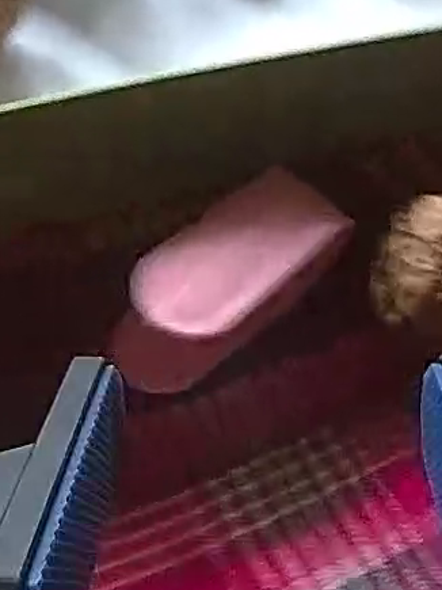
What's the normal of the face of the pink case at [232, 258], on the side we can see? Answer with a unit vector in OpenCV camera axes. (0.19, -0.50, -0.84)
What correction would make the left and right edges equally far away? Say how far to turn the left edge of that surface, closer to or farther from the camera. Turn it farther from the camera by 14 degrees
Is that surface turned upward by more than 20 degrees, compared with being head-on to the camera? Yep
